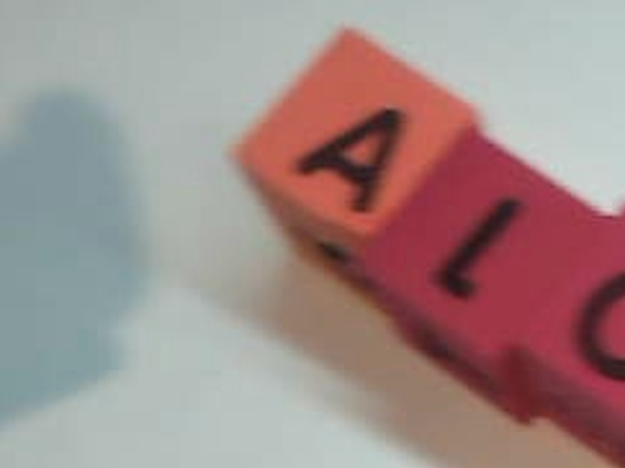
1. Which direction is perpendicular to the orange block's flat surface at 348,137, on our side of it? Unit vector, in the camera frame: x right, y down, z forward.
(-0.33, -0.49, -0.81)
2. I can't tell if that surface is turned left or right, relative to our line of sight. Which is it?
left
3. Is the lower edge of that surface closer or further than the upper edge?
closer
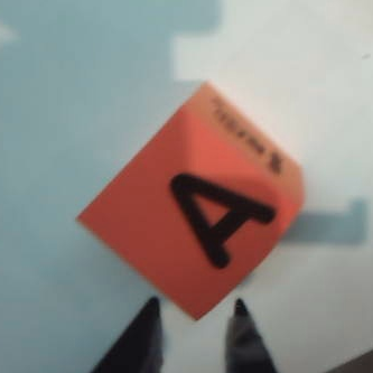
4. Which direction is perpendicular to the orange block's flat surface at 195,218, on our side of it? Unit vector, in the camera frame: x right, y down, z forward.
(-0.18, 0.33, -0.93)
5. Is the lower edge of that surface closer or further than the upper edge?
further
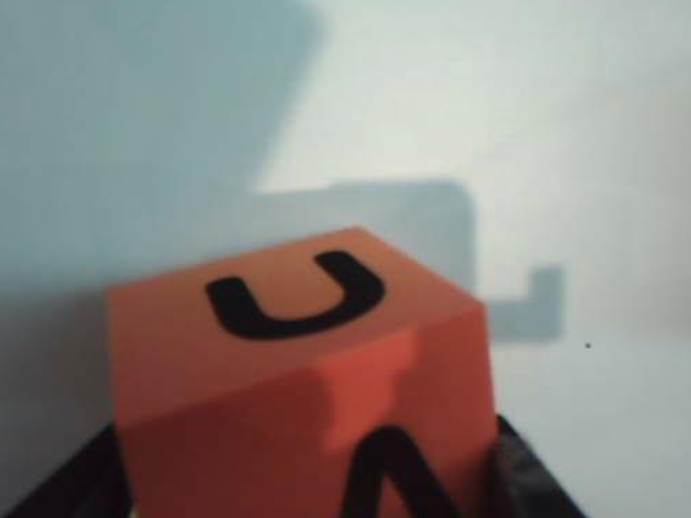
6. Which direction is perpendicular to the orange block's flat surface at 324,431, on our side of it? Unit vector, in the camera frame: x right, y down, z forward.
(0.29, 0.19, -0.94)
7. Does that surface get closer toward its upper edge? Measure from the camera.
yes
